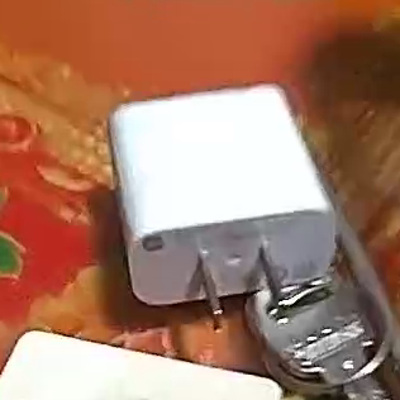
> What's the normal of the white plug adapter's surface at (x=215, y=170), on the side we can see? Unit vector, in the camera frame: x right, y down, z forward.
x=0.00, y=-0.69, z=-0.72
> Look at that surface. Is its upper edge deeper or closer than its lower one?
deeper
